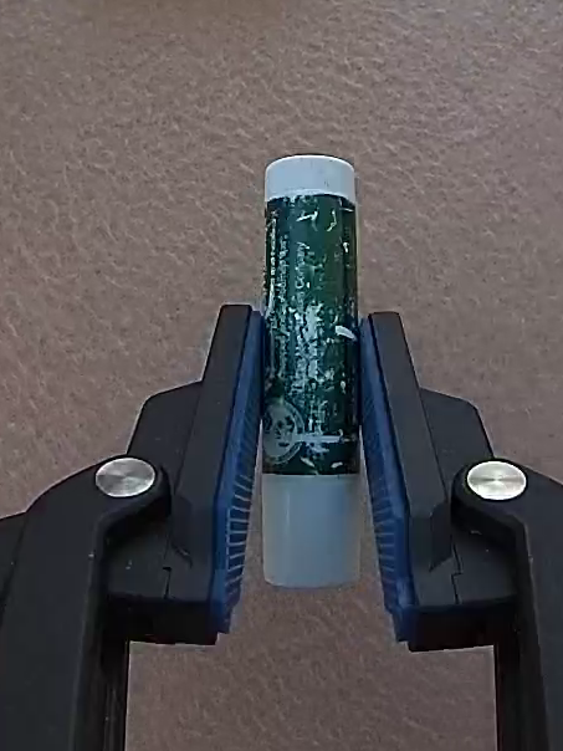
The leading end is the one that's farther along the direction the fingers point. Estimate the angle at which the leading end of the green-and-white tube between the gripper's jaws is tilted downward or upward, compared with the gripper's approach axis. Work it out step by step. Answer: Ends: upper (308,155); lower (315,587)
Axis, lower to upper (right, down, forward): [-0.01, -1.00, 0.06]
Fingers: [0.02, -0.56, 0.83]
Result: 53 degrees up.
